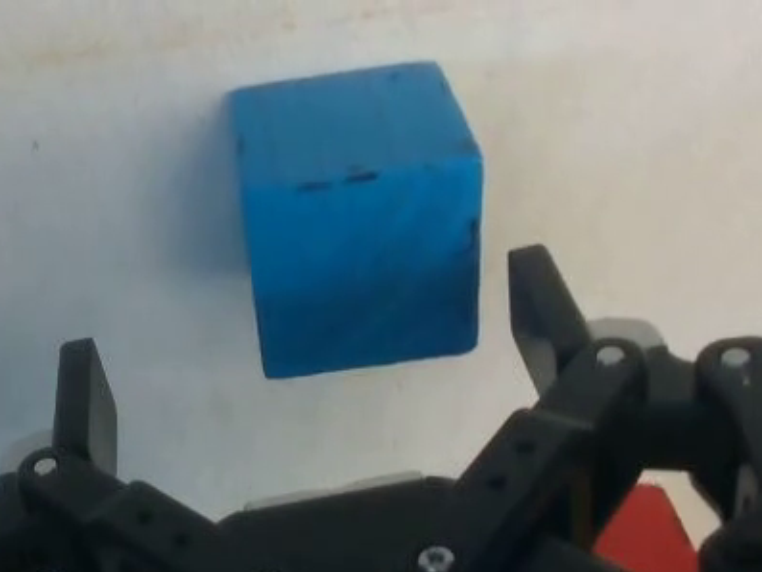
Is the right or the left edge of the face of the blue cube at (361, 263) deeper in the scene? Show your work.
Normal (right, down, forward): [0.15, 0.54, -0.83]
Result: the right edge
